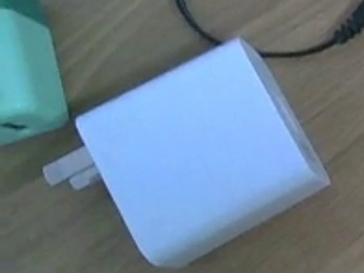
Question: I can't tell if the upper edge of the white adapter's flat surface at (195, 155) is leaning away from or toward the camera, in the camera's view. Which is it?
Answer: away from the camera

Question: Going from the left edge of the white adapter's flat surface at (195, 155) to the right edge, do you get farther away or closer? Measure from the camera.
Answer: closer

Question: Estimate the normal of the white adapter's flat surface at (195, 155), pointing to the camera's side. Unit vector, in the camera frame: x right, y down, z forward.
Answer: (-0.36, -0.17, -0.92)

